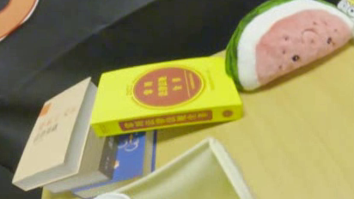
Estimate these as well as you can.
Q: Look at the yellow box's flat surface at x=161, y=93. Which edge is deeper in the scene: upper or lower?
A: upper
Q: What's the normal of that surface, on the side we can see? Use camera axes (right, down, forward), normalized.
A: [-0.13, -0.72, -0.68]
